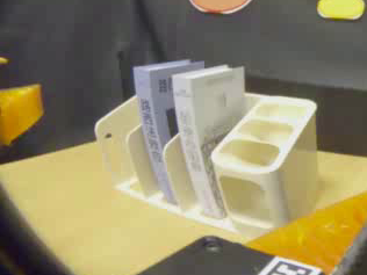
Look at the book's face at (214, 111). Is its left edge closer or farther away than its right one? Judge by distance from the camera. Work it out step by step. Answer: Normal (right, down, forward): (0.84, 0.10, -0.53)
Result: closer
